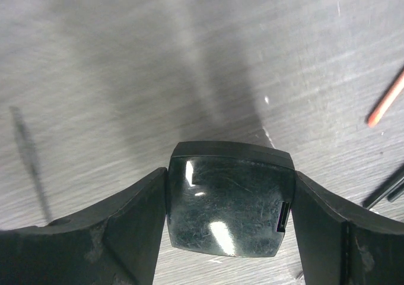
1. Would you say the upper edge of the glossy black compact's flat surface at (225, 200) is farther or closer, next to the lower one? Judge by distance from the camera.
closer
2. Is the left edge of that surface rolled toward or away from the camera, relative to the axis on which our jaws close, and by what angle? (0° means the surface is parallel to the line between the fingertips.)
0 degrees
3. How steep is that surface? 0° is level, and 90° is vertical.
2 degrees
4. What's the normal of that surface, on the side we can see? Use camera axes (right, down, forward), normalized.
x=-0.12, y=0.36, z=-0.93
